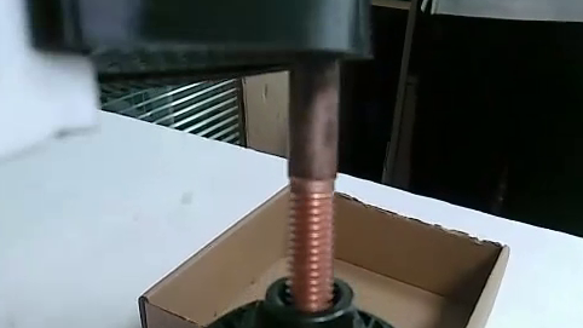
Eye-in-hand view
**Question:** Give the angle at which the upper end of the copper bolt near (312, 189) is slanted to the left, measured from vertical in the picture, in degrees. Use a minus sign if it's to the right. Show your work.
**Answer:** Ends: upper (313, 60); lower (310, 311)
Result: -1

